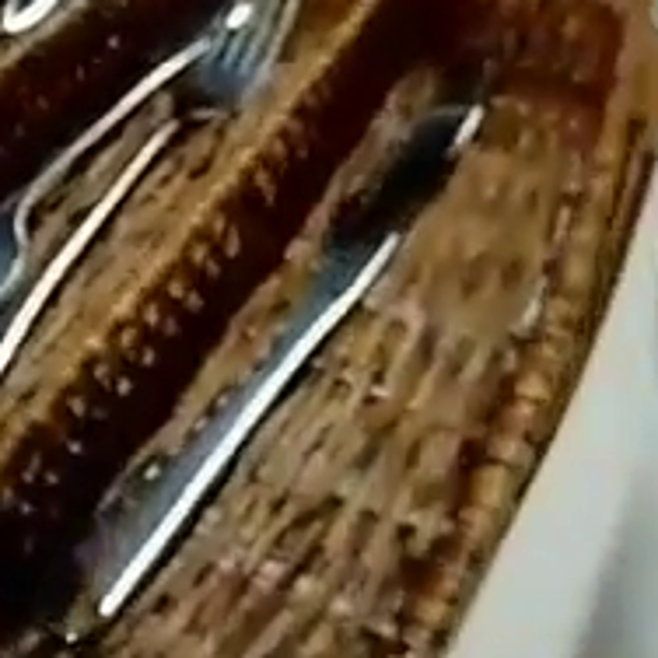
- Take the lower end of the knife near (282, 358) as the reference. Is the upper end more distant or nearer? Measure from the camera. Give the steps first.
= Ends: upper (471, 81); lower (71, 611)
Axis, lower to upper (right, down, forward): x=0.51, y=-0.74, z=0.43
Result: more distant
